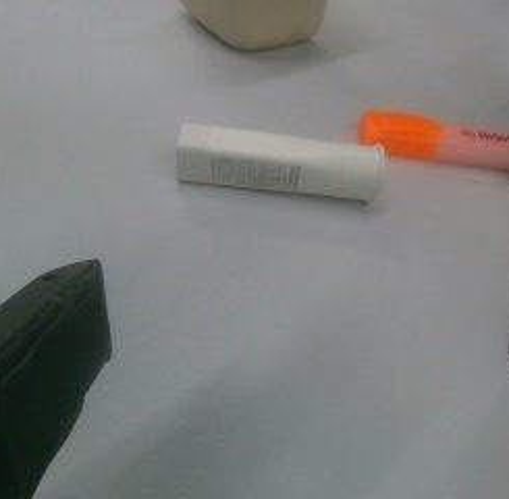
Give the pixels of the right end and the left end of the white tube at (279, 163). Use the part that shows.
(382, 174) and (177, 153)
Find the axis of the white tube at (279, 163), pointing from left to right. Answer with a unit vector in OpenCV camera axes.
(1.00, 0.09, 0.03)
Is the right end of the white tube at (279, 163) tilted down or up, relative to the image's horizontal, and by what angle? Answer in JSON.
{"direction": "down", "degrees": 6}
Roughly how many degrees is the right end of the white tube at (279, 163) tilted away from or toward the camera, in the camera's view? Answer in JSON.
{"direction": "away", "degrees": 4}
